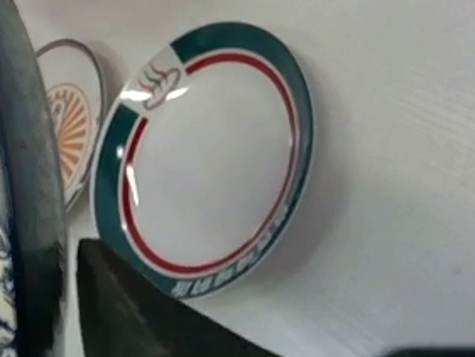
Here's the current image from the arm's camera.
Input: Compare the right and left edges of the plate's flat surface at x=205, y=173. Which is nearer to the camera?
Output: the right edge
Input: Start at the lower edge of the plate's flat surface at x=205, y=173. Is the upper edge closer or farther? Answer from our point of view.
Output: farther
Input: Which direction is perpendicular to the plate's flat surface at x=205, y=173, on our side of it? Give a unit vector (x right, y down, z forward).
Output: (-0.62, -0.27, -0.74)
